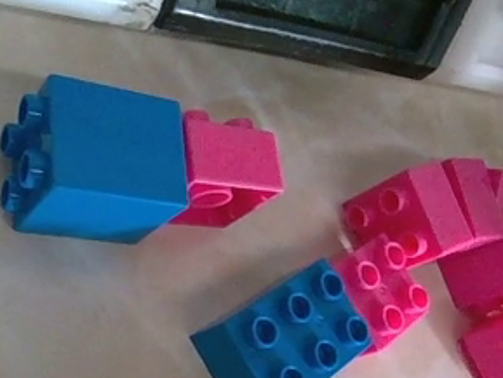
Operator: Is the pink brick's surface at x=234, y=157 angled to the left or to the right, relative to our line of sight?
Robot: right
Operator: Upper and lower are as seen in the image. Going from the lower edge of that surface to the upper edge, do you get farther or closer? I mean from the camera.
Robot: farther
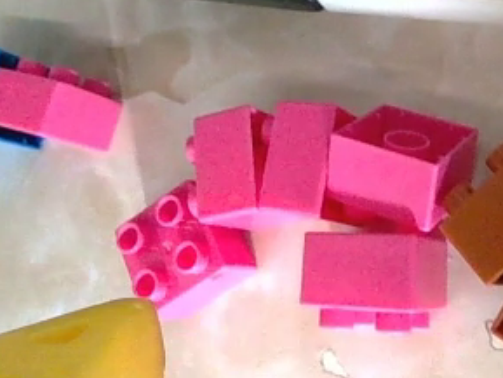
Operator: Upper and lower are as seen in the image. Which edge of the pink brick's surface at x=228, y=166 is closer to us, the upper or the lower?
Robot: lower
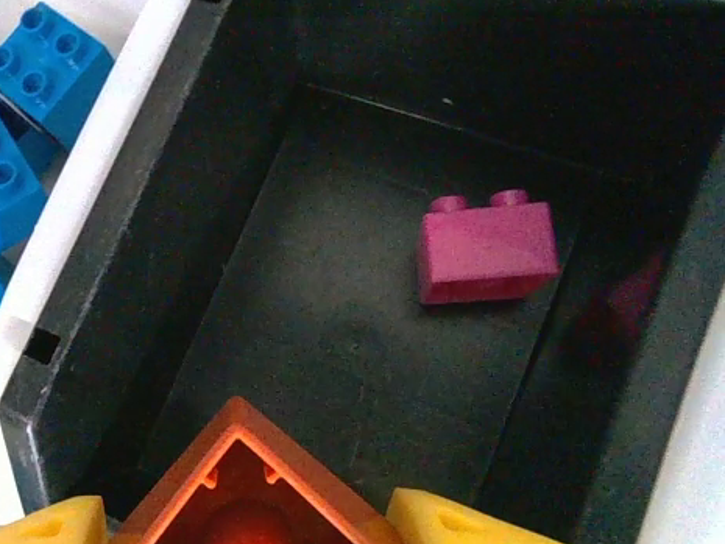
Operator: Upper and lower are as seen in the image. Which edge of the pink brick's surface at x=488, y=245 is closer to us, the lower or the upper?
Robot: lower
